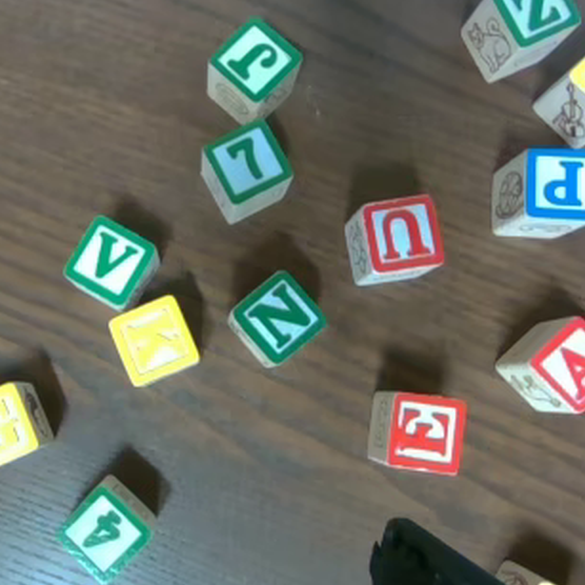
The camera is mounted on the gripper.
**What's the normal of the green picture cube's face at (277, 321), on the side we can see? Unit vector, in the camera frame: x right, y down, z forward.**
x=0.16, y=-0.16, z=-0.97

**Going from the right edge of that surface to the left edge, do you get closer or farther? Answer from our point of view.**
closer

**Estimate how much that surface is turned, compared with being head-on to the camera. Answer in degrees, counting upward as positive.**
7

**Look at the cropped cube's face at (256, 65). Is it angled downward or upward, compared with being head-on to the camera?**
up

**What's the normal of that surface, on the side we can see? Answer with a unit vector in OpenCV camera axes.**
x=0.15, y=-0.16, z=-0.98

